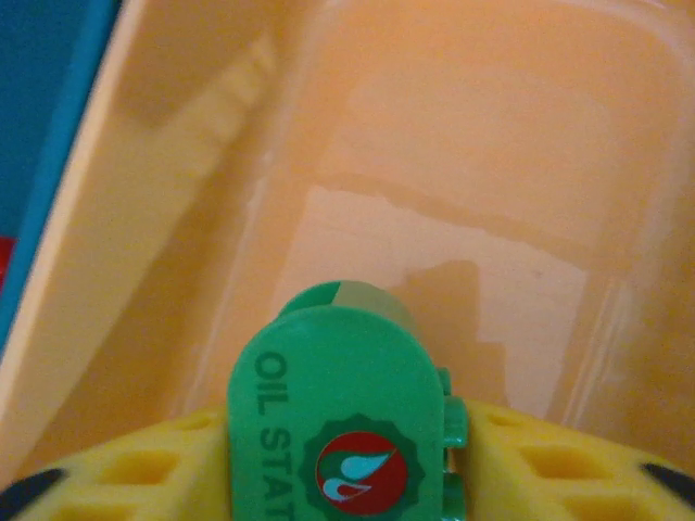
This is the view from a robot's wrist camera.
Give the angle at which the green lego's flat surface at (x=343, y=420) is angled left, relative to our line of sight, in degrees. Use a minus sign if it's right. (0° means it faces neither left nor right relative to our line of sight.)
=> 4
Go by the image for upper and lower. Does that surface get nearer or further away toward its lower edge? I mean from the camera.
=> Further away
